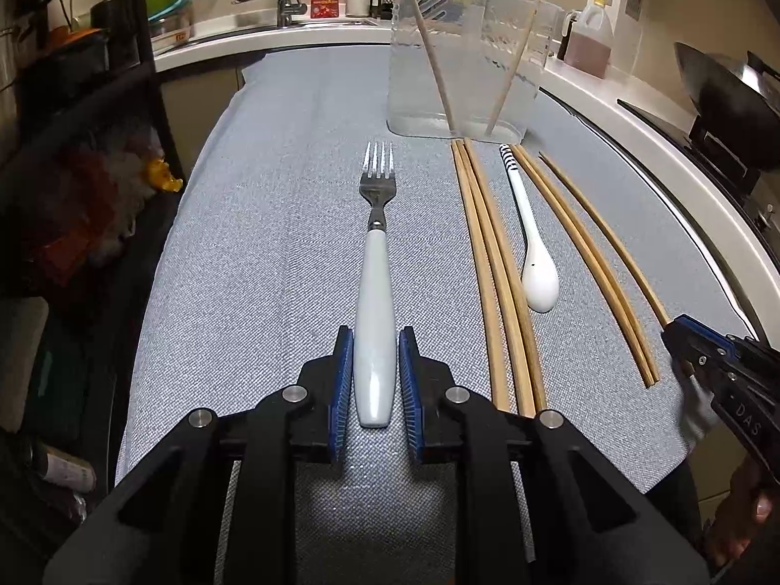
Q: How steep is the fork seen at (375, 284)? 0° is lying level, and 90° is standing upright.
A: 5°.
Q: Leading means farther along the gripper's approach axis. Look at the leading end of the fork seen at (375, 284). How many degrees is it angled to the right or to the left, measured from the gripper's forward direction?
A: 1° right.
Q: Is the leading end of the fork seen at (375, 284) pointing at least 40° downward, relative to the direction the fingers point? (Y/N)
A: N
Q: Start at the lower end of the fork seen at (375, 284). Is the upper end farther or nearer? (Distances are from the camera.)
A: Farther.
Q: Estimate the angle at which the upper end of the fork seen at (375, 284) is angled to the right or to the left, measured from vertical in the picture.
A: 1° right.
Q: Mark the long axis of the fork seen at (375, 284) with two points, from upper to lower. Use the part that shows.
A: (377, 141) and (373, 427)
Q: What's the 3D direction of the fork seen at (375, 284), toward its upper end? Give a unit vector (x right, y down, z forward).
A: [-0.02, -0.76, 0.65]
